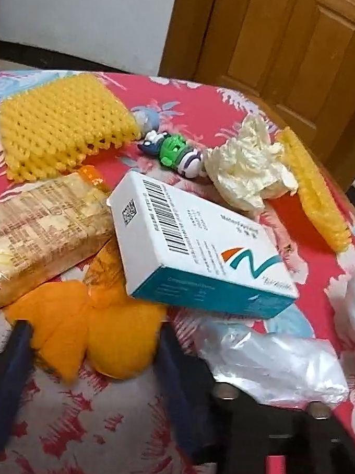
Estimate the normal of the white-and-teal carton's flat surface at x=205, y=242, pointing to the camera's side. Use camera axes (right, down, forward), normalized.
x=0.57, y=-0.64, z=-0.52

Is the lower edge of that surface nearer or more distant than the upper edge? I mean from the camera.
nearer

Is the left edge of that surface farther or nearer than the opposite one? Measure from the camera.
nearer

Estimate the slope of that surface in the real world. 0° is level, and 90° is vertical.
19 degrees

